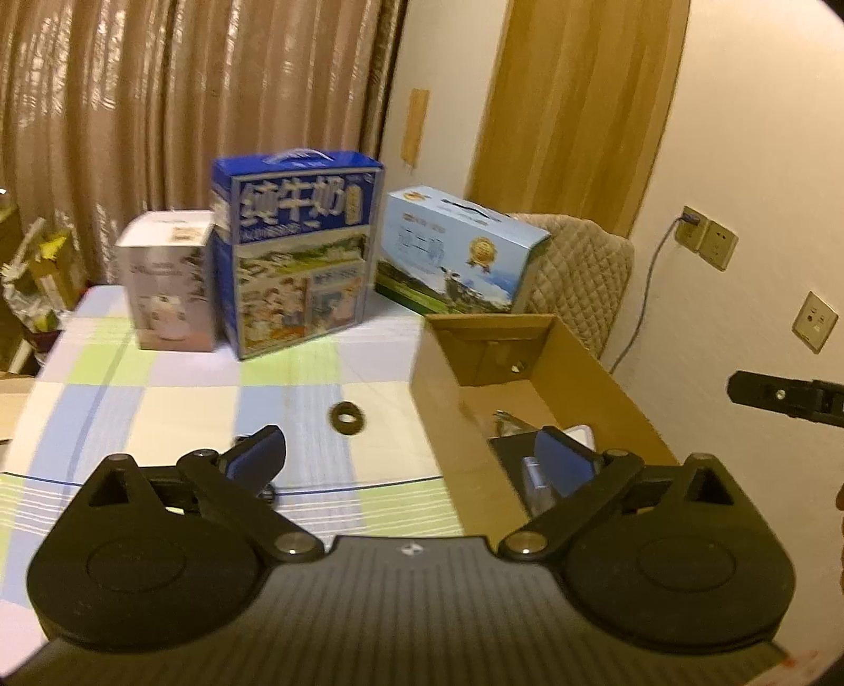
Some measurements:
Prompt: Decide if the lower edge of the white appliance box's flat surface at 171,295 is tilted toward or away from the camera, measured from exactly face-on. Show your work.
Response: Normal (right, down, forward): (0.24, 0.62, -0.75)
Result: away

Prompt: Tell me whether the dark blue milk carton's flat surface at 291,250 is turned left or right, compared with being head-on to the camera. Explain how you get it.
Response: Normal (right, down, forward): (0.65, 0.54, -0.53)
Result: right

